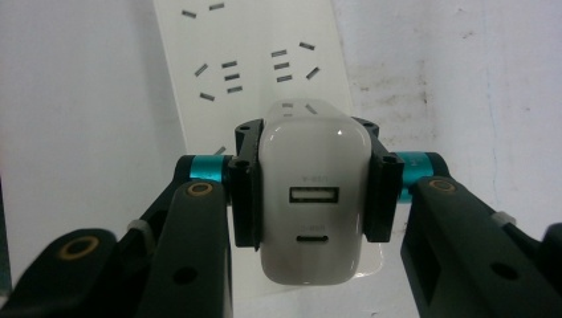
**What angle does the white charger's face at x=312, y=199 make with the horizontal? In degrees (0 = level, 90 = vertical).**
14°.

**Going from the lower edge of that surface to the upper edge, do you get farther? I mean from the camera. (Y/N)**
N

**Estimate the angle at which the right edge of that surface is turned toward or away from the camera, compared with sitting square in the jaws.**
1° toward.

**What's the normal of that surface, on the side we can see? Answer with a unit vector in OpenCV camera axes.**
[-0.01, 0.27, -0.96]

